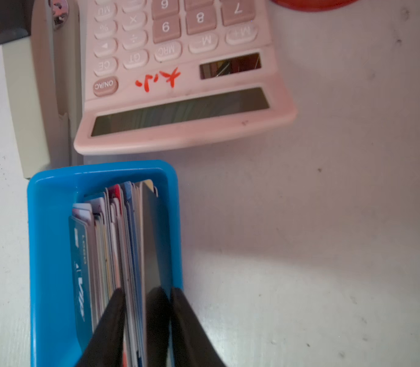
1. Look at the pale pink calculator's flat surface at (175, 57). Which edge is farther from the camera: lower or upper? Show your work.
Normal (right, down, forward): x=0.06, y=-0.19, z=-0.98
Result: the upper edge
